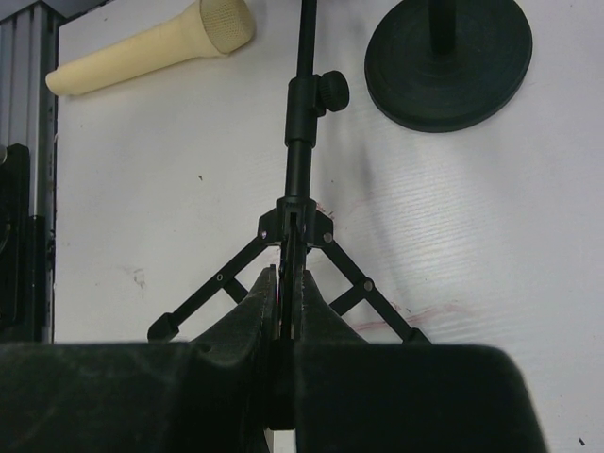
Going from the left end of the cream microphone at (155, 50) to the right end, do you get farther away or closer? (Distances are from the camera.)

closer

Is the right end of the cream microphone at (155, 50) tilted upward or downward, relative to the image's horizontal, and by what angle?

18 degrees up

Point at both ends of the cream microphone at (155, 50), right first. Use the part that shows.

(253, 18) and (47, 85)

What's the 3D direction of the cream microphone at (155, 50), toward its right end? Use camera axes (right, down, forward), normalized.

x=0.92, y=-0.07, z=-0.38

